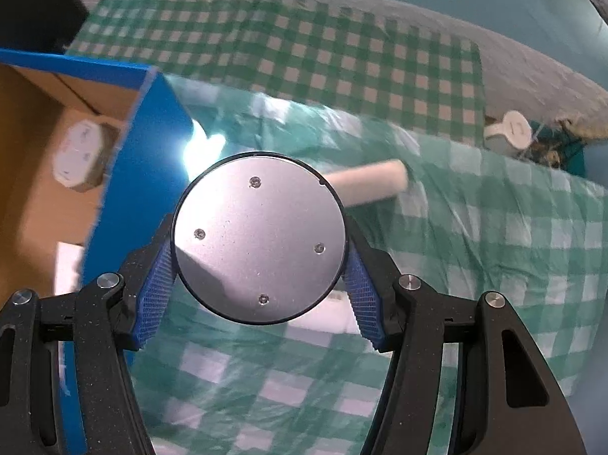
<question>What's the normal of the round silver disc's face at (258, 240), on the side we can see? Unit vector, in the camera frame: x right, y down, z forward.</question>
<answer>[0.13, 0.05, -0.99]</answer>
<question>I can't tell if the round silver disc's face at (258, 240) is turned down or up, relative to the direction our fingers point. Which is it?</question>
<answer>up</answer>
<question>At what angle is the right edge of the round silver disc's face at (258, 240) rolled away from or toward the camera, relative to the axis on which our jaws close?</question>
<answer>1 degree toward the camera</answer>
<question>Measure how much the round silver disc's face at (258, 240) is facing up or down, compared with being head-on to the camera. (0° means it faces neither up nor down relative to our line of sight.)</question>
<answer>5 degrees down</answer>
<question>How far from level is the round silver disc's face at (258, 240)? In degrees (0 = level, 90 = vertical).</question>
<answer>10 degrees</answer>
